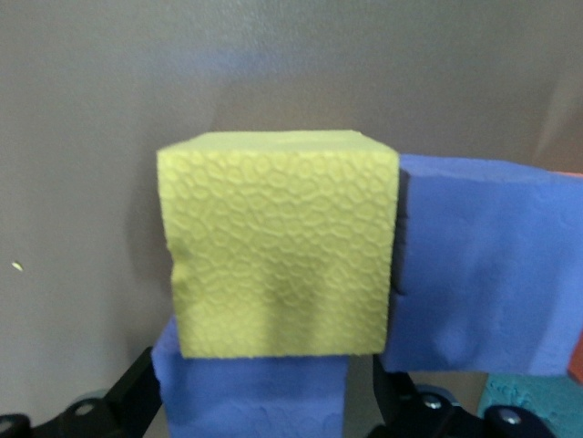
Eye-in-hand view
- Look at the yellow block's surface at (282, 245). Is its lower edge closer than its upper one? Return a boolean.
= False
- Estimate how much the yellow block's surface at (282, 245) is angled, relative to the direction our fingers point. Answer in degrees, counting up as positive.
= -11
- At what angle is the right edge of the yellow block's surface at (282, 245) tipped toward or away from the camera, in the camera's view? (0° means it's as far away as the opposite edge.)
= Toward the camera by 1 degree
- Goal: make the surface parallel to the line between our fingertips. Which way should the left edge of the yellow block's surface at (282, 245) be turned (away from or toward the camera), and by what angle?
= 0 degrees
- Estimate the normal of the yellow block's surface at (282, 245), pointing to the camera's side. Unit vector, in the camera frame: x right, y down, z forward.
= [0.00, 0.31, -0.95]
